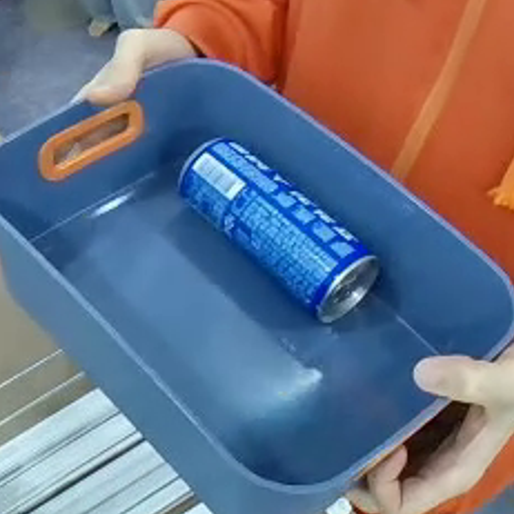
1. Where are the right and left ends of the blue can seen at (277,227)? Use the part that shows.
(364,298) and (189,158)
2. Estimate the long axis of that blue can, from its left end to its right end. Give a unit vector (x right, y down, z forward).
[0.69, 0.58, -0.44]
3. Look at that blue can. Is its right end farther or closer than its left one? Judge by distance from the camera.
Closer.
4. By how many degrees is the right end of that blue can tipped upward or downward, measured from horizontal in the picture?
Down by 39°.
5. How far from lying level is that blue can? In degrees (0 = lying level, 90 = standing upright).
2°.
